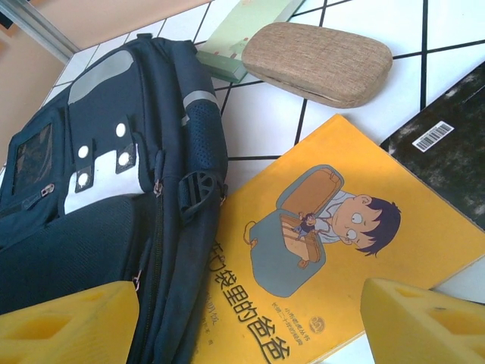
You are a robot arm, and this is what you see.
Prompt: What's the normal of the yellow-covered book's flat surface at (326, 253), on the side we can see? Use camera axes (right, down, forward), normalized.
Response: x=-0.47, y=-0.48, z=-0.74

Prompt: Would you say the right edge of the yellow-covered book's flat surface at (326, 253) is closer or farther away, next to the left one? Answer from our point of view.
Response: Closer.

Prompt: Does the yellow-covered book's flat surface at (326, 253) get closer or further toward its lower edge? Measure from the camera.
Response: Closer.

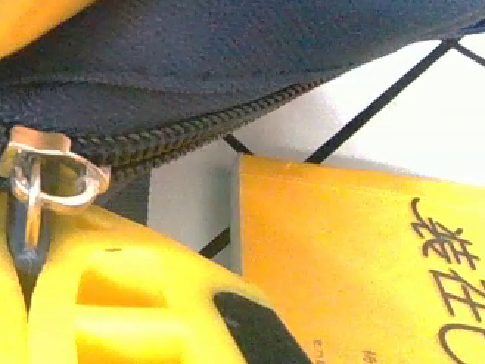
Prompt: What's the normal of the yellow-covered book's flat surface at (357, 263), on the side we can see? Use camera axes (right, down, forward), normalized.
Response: x=0.22, y=-0.46, z=-0.86

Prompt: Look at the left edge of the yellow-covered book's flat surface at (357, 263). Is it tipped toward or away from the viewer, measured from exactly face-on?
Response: Toward.

